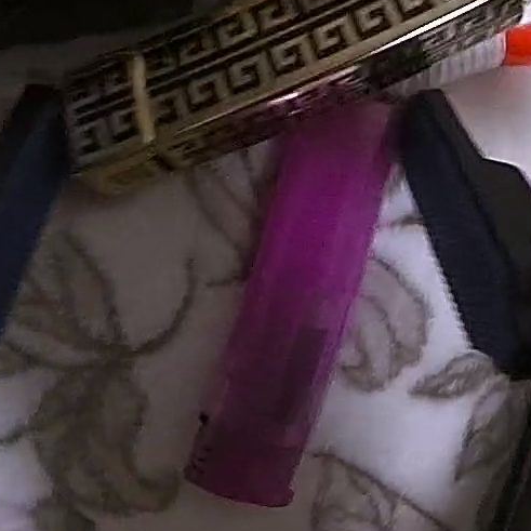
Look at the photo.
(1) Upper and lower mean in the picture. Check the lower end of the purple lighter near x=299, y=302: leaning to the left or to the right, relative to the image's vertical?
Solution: Left
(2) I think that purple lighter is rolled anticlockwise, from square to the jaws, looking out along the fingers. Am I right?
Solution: No
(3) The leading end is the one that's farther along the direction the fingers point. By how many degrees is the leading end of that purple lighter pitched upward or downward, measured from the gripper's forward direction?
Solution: 50 degrees up
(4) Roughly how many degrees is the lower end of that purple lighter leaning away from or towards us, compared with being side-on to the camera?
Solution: 7 degrees away
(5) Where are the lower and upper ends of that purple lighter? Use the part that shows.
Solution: x=235, y=501 and x=351, y=97
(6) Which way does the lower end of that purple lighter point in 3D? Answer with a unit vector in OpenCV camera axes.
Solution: [-0.25, 0.97, 0.07]
